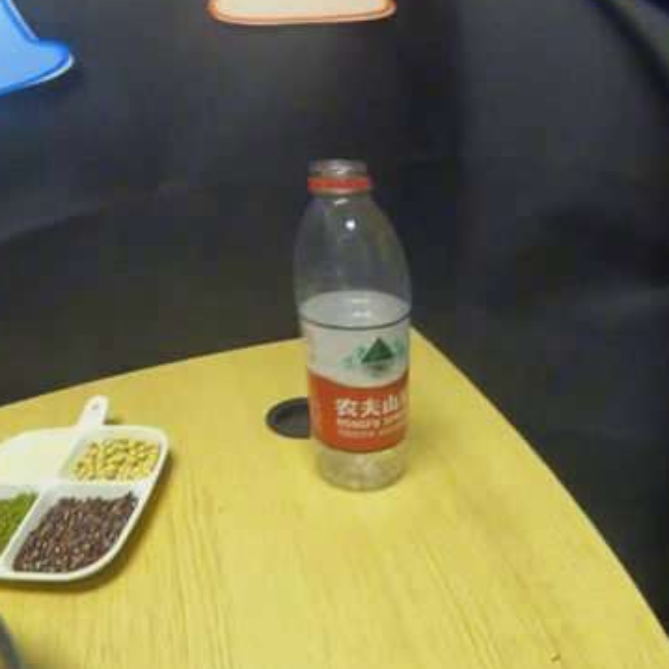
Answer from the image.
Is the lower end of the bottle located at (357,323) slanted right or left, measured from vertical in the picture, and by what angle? Right by 3 deg
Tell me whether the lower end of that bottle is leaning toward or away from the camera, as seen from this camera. Away from the camera
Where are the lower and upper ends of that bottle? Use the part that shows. (357,489) and (341,160)
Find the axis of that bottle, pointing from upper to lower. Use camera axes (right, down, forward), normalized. [0.02, 0.97, 0.26]
